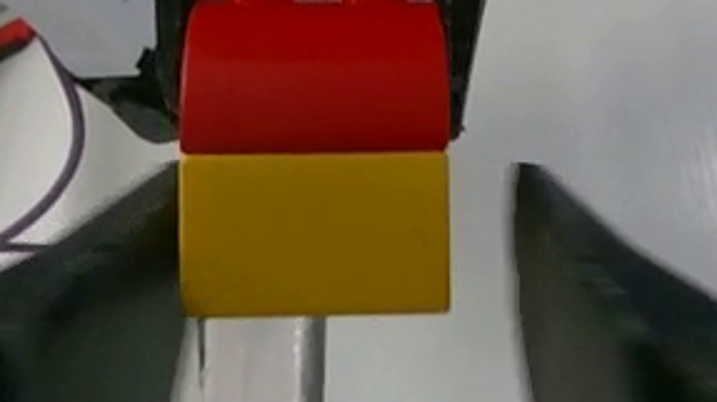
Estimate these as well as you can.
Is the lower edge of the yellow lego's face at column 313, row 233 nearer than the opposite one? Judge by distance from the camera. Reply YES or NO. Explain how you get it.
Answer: Normal (right, down, forward): [0.03, 0.18, -0.98]
Result: NO
